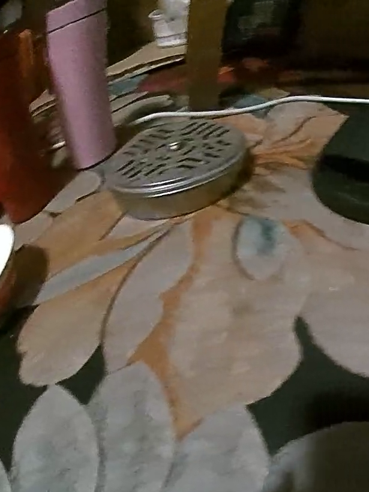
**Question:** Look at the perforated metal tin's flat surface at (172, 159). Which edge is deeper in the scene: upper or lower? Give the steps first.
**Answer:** Normal (right, down, forward): x=-0.18, y=-0.72, z=-0.67
Result: Upper

